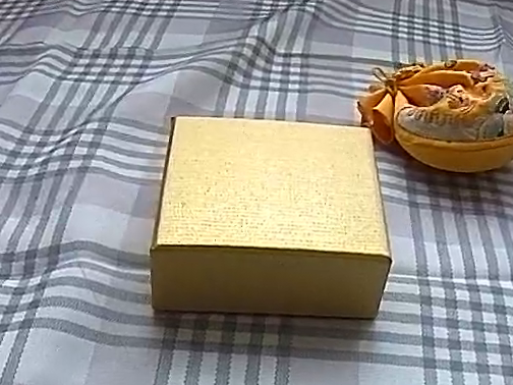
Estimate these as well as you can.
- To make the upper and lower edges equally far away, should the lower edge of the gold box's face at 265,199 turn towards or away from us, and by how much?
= turn it away from us by 50 degrees
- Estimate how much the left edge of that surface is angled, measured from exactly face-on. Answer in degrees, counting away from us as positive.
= -8
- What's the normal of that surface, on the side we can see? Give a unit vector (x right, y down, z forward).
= [0.08, -0.77, -0.63]
